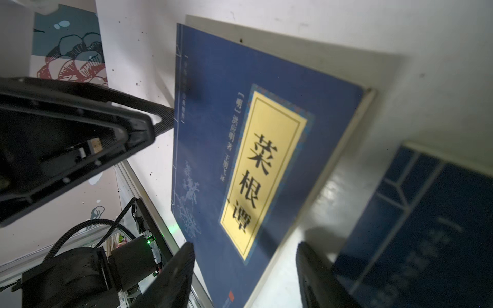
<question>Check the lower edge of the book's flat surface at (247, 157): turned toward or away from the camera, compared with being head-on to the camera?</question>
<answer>Away from the camera</answer>
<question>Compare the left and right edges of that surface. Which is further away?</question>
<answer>The left edge</answer>
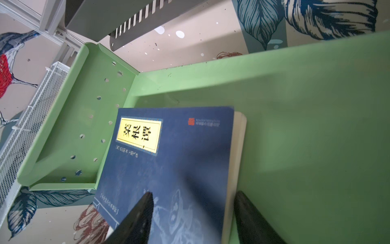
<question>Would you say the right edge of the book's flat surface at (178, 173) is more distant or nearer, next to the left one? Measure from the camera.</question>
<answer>Nearer</answer>
